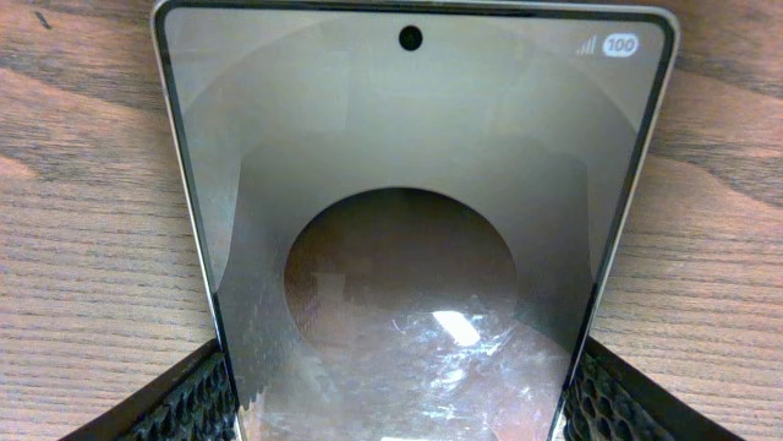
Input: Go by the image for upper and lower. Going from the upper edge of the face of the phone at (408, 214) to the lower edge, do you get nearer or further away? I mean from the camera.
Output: further away
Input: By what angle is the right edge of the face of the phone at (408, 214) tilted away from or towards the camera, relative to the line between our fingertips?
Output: 0 degrees
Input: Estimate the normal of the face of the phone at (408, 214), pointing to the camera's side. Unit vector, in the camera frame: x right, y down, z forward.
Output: [-0.02, 0.42, -0.91]
